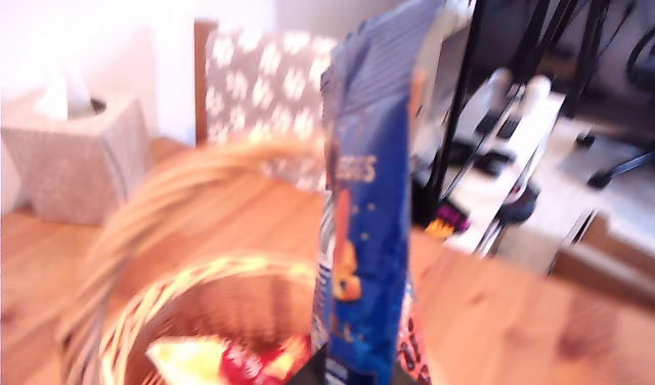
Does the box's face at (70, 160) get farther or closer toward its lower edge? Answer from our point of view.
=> farther
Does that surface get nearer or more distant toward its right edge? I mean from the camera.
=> nearer
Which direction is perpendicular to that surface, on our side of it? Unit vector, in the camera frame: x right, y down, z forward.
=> [-0.14, 0.57, -0.81]
